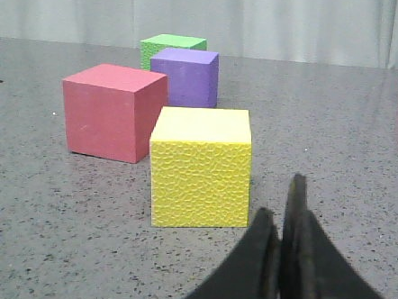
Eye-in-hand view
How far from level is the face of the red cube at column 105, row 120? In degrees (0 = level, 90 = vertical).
90 deg
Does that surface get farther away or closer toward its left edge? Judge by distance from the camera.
Farther away
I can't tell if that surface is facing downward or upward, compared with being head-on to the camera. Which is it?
Down
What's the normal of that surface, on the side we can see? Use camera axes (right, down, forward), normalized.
[-0.35, 0.38, -0.85]
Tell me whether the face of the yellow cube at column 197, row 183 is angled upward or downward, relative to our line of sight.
Down
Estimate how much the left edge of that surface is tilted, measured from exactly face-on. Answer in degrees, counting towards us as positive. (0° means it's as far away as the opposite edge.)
-4
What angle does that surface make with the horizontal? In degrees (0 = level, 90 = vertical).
90 deg
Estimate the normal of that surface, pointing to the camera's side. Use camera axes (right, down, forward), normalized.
[-0.06, 0.40, -0.91]
